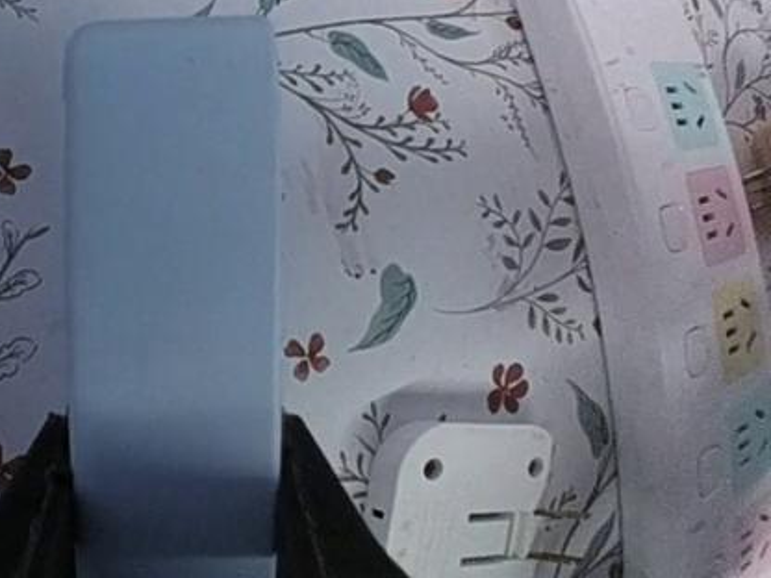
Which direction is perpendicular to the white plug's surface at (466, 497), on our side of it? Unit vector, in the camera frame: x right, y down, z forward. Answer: x=0.48, y=-0.13, z=-0.87
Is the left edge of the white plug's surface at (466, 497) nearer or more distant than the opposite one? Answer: nearer
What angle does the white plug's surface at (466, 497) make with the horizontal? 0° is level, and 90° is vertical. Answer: 0 degrees
